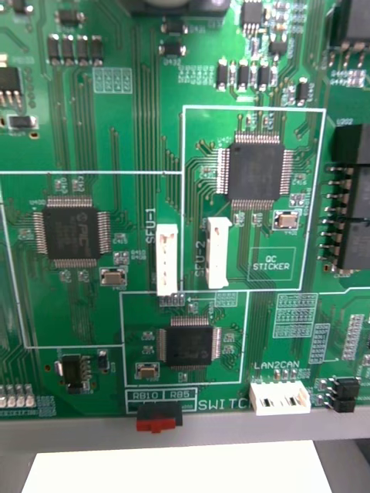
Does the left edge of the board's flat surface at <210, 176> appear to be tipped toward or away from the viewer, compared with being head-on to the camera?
toward the viewer
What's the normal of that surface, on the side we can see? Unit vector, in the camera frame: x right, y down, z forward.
x=0.07, y=0.30, z=-0.95
